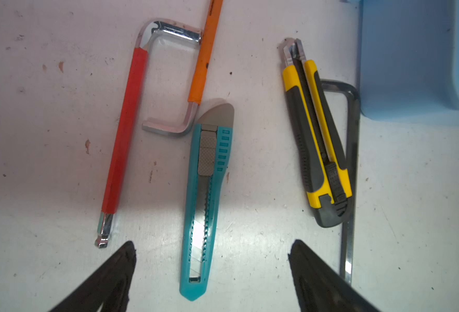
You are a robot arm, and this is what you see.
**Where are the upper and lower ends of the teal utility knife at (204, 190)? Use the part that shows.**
(215, 101) and (191, 300)

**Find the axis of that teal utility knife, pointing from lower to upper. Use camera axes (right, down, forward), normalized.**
x=0.14, y=-0.99, z=-0.07

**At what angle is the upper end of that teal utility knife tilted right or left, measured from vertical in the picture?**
7 deg right

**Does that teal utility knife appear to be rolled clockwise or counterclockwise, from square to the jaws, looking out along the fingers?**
clockwise

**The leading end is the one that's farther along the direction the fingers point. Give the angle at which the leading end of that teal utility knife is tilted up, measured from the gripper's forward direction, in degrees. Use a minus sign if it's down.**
68

